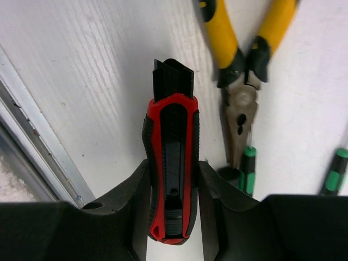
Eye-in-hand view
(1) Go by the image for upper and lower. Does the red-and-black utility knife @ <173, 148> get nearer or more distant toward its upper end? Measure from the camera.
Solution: nearer
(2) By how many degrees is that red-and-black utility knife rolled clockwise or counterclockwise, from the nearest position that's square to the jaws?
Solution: 0 degrees
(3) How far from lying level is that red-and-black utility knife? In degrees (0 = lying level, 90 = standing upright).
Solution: 5 degrees
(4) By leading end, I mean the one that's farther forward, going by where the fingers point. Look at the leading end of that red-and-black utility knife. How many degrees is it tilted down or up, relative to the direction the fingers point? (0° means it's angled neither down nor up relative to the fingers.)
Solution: 67 degrees up
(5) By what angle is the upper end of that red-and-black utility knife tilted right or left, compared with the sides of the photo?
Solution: 1 degree left
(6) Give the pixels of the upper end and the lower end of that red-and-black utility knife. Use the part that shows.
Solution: <171, 58> and <174, 244>
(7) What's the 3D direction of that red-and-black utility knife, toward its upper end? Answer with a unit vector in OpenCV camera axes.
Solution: [-0.01, -0.91, -0.42]
